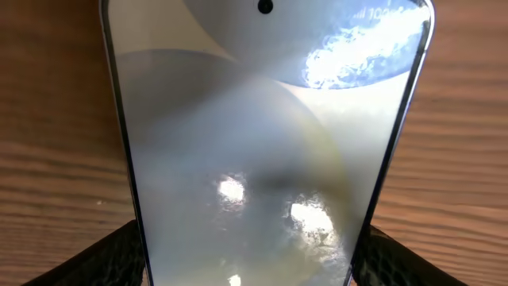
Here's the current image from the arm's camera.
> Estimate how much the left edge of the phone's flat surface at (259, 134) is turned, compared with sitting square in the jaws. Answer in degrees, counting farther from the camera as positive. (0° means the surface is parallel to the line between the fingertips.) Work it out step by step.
Normal (right, down, forward): x=-0.04, y=0.39, z=-0.92
Line between the fingertips: x=1.00, y=0.01, z=0.00
Result: 2
